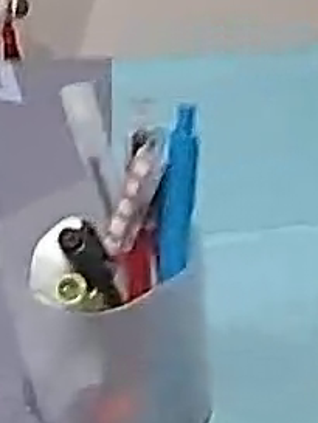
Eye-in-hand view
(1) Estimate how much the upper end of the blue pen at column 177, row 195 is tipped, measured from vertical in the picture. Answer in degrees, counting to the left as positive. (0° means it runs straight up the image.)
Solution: -5
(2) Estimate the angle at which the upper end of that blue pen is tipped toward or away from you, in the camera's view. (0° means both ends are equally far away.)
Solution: toward by 14 degrees
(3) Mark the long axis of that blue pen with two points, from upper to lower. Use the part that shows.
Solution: column 184, row 104 and column 170, row 285
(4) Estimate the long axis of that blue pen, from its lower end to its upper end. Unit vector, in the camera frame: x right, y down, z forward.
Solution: [0.08, -0.96, -0.26]
